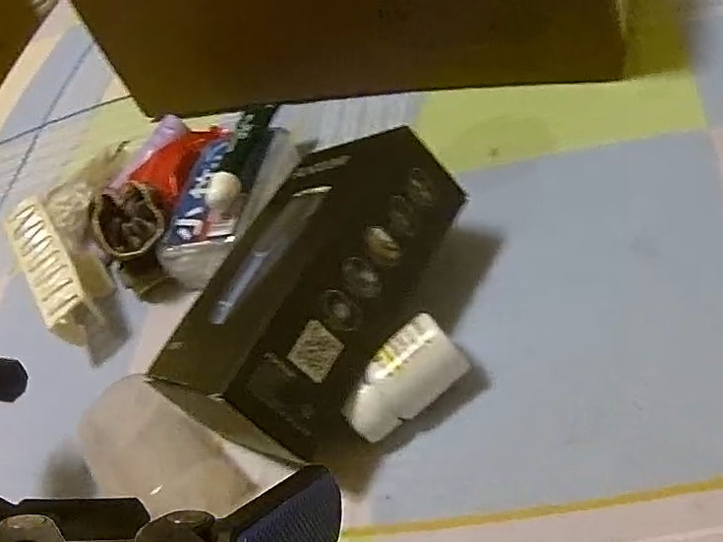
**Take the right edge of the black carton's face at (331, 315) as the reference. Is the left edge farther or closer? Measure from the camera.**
closer

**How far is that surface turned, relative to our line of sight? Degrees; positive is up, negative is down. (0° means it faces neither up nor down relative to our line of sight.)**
3

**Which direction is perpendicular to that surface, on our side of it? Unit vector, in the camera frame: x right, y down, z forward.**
[0.53, -0.09, -0.84]

